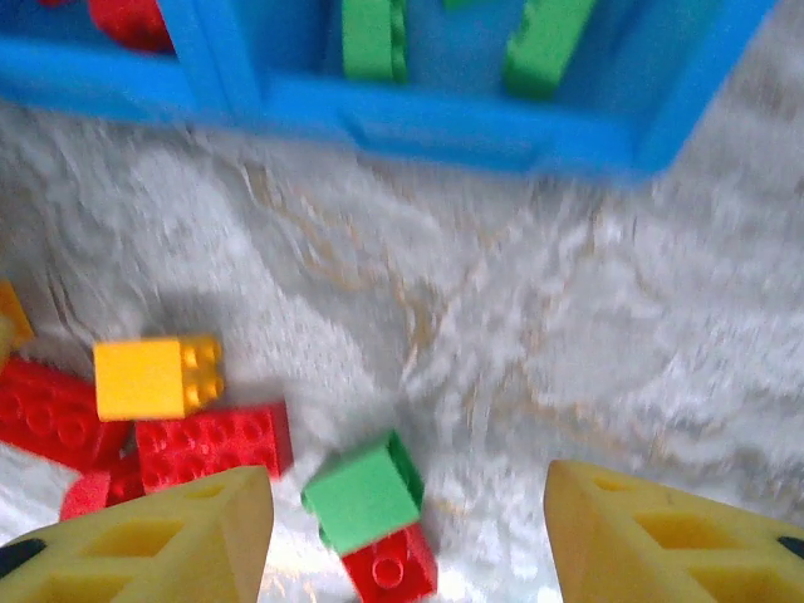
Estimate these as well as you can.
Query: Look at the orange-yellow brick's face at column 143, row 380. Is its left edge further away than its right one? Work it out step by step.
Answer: Normal (right, down, forward): (-0.08, 0.01, -1.00)
Result: yep
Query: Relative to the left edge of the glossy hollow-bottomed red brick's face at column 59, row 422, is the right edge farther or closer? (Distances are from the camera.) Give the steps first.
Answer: Normal (right, down, forward): (-0.12, 0.00, -0.99)
Result: closer
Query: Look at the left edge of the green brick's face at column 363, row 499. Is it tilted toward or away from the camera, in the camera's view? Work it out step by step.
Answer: Normal (right, down, forward): (-0.09, 0.01, -1.00)
Result: away from the camera
